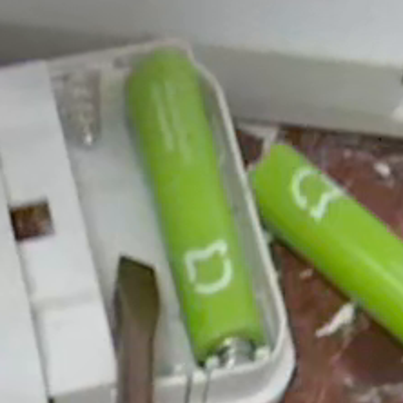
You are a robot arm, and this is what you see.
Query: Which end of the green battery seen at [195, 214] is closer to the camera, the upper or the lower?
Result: lower
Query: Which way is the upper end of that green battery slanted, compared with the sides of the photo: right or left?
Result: left
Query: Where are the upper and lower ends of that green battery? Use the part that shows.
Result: [155, 50] and [231, 365]
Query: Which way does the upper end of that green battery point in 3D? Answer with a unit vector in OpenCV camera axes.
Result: (-0.24, -0.82, 0.52)
